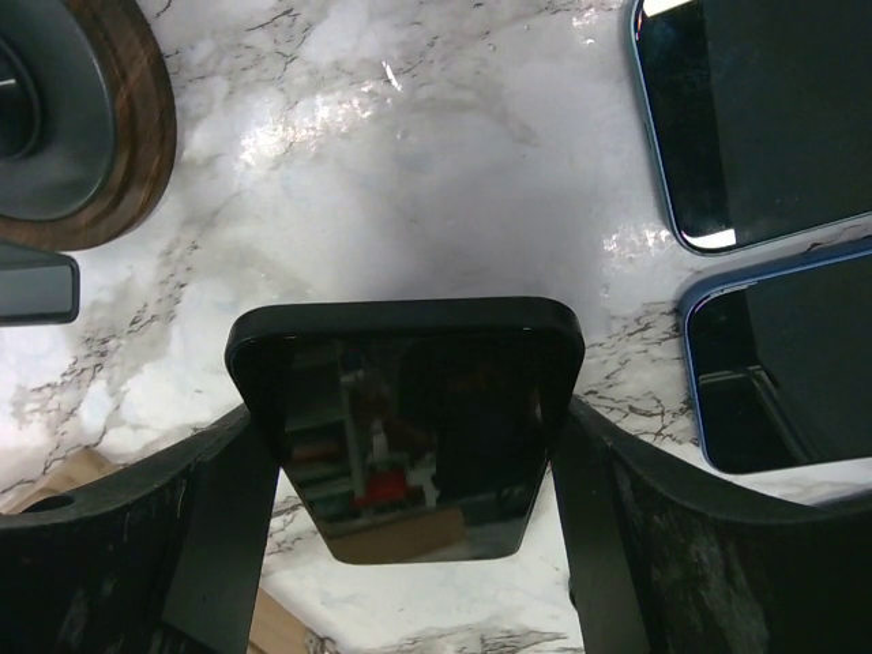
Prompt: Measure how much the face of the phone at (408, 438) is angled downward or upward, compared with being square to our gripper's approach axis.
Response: Down by 2°

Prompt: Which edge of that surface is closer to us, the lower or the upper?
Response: Upper

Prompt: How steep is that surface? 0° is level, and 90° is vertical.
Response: 24°

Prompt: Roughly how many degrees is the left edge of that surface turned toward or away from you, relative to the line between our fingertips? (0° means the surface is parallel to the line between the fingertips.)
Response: Toward by 1°

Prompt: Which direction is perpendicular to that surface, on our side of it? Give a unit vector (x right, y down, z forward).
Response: x=0.01, y=0.78, z=-0.63

